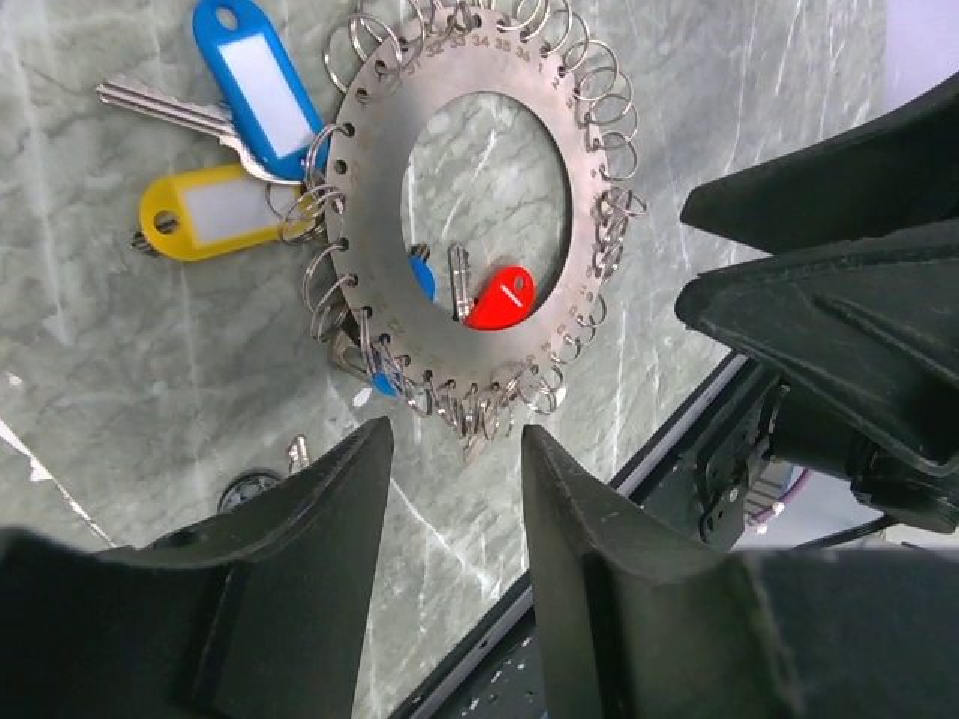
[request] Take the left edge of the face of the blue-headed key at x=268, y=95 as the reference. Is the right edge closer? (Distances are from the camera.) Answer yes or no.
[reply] no
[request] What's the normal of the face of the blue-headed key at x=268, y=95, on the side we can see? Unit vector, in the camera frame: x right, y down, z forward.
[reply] [0.67, 0.11, -0.74]
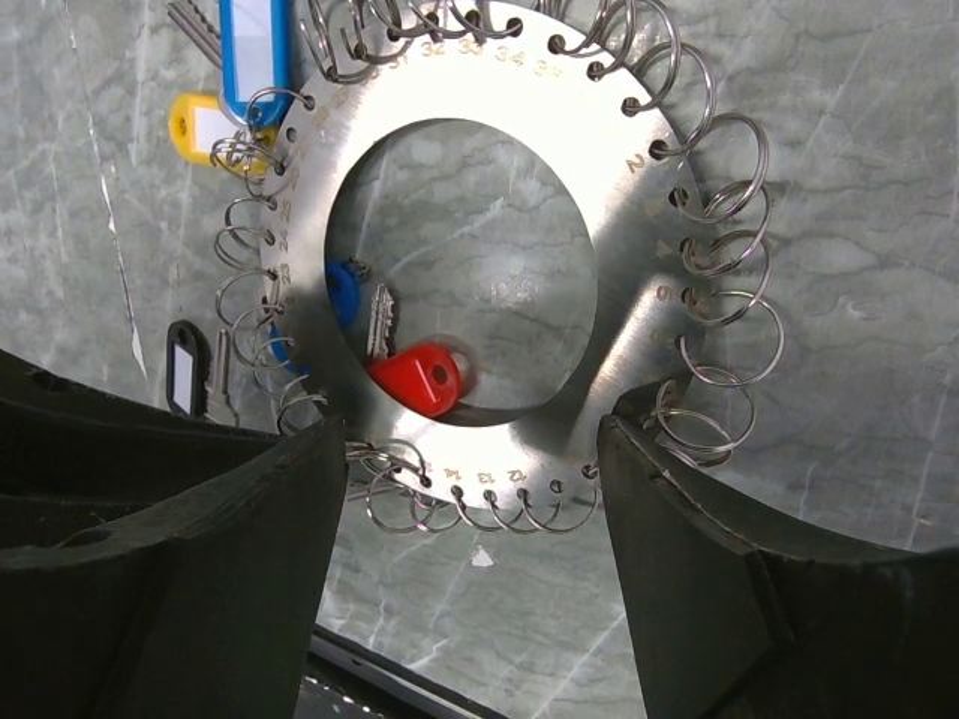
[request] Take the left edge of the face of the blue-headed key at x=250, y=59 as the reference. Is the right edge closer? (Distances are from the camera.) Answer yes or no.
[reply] yes
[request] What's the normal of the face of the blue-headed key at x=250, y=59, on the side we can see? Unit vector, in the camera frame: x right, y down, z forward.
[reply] [-0.38, 0.29, -0.88]
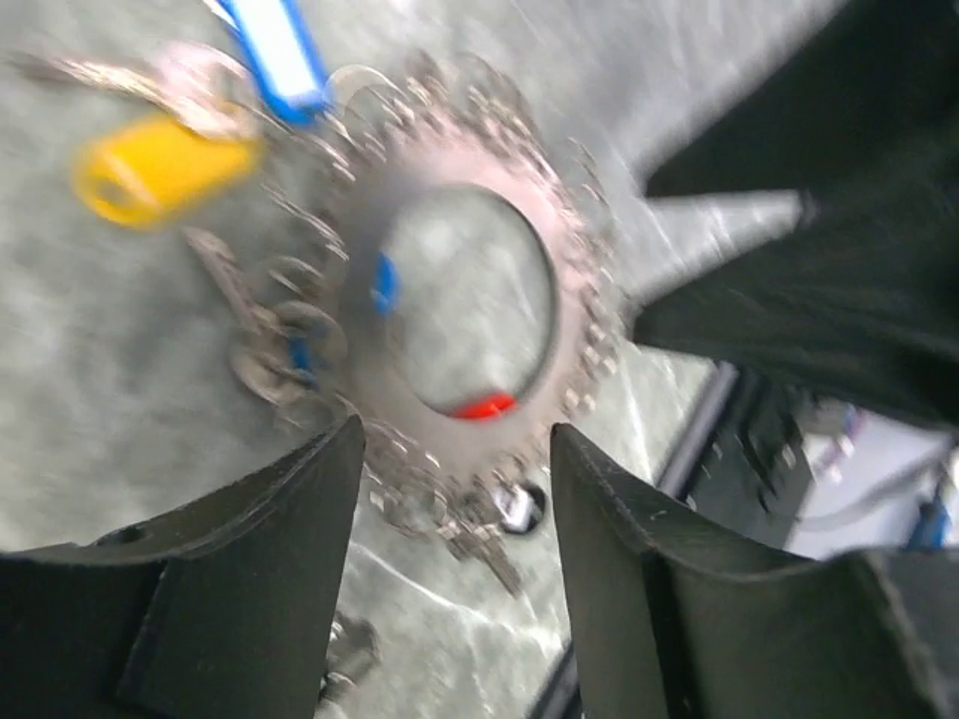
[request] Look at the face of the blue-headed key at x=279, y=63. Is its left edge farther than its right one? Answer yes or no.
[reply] no
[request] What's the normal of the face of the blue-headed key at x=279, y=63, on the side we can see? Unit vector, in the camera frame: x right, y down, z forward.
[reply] [0.60, -0.03, -0.80]
